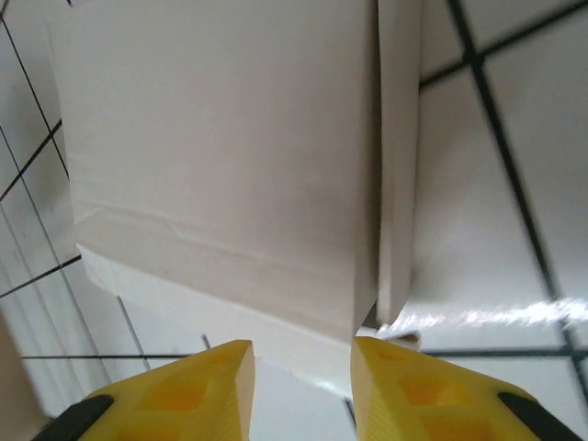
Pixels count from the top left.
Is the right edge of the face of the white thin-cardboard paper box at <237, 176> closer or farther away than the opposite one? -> closer
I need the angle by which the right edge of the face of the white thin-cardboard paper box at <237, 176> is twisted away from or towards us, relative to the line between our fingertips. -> 36 deg towards us
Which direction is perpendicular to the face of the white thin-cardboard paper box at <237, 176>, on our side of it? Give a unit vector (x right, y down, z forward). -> (-0.60, 0.18, -0.78)
